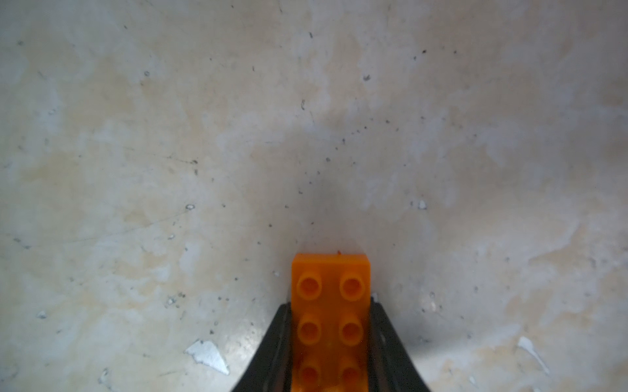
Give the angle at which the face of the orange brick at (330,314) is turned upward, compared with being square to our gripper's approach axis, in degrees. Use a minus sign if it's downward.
29
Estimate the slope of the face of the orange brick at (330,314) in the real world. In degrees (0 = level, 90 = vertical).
7 degrees.
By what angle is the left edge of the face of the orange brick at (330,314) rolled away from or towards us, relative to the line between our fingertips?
Away by 1 degree.
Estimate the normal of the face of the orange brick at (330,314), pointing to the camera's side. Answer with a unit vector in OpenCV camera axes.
x=-0.05, y=-0.02, z=-1.00
